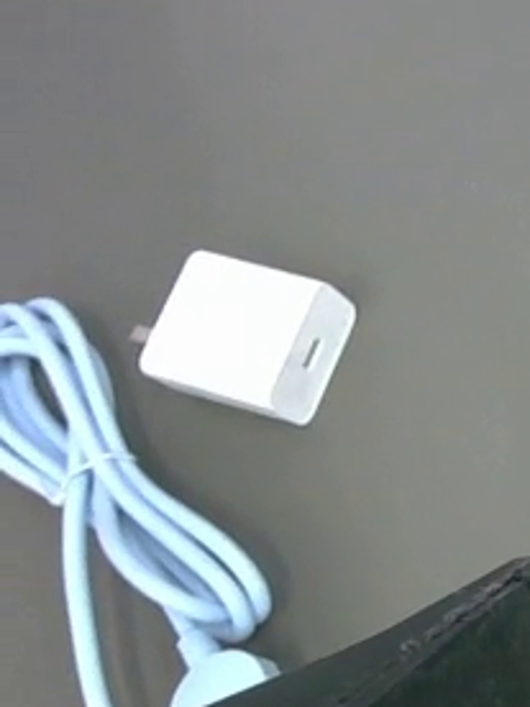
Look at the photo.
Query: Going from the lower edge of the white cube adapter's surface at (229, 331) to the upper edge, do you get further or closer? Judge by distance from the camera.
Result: Further.
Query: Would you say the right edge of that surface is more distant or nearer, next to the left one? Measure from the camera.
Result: Nearer.
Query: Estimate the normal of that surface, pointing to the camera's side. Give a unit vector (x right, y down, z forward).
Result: (-0.48, -0.33, -0.81)
